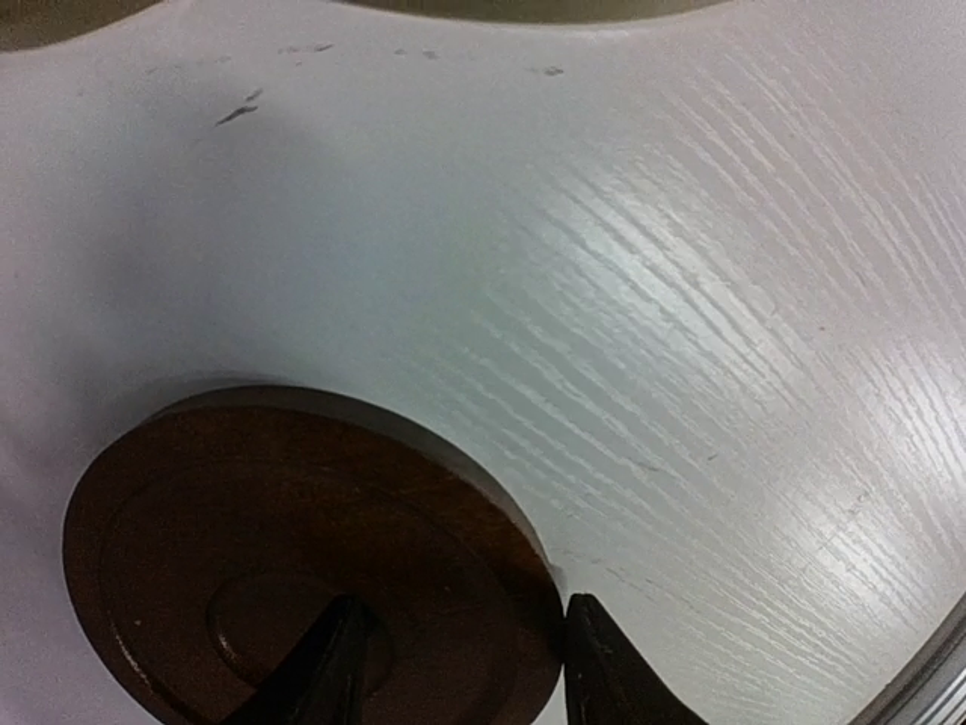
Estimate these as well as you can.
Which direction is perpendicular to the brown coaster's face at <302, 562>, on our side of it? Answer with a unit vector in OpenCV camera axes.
x=0.04, y=0.23, z=-0.97
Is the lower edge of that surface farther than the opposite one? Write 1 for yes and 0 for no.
1
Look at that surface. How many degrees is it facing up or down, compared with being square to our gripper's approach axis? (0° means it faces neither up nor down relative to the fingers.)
13 deg up
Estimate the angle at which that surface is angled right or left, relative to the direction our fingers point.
1 deg right
